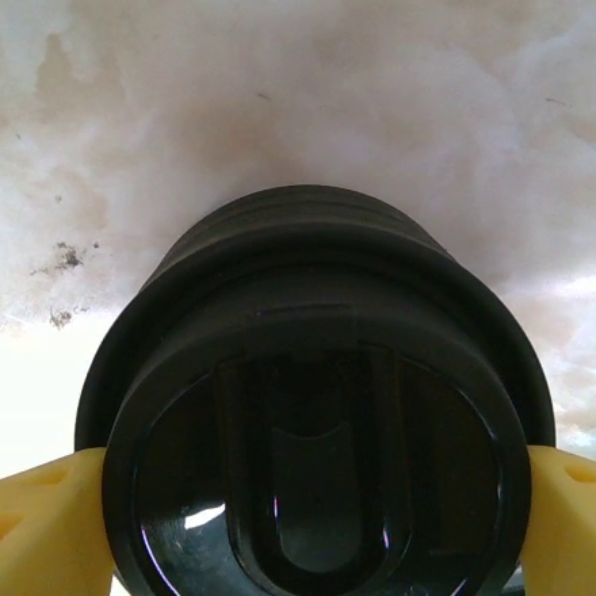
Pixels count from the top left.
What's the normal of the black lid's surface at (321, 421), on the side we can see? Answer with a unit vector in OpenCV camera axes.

(0.00, 0.24, -0.97)

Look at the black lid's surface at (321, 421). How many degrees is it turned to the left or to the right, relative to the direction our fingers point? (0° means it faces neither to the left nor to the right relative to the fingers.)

2 degrees to the right

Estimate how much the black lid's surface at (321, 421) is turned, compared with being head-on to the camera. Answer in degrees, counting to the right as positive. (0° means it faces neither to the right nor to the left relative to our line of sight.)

3

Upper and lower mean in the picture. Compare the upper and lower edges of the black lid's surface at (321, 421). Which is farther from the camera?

the lower edge

